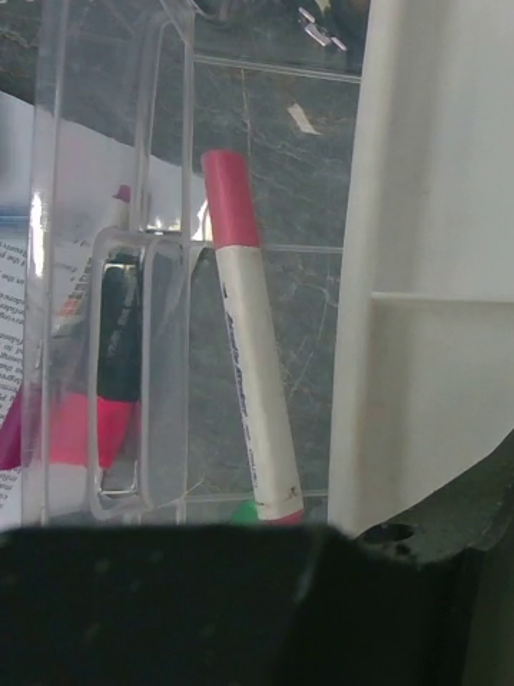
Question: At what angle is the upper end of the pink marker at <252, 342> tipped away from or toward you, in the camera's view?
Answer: Away from me by 7 degrees

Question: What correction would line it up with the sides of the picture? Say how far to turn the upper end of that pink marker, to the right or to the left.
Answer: Turn it to the right by 9 degrees

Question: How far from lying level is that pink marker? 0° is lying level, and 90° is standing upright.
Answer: 4 degrees

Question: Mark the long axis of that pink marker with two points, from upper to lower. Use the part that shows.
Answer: <221, 151> and <283, 525>

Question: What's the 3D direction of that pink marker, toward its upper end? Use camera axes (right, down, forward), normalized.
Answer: x=-0.14, y=-0.98, z=0.11

